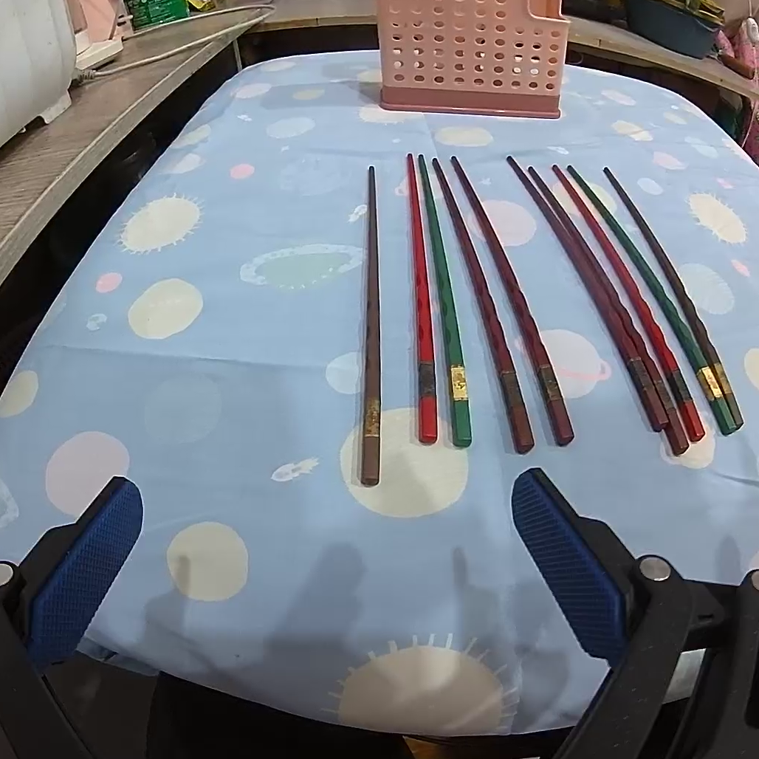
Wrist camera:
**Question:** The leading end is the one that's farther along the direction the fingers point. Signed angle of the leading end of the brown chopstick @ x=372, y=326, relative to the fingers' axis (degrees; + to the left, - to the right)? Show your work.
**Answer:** Ends: upper x=371, y=167; lower x=369, y=485
Axis, lower to upper (right, down, forward): [0.00, -0.83, 0.56]
Fingers: [-0.13, -0.34, 0.93]
Result: -5

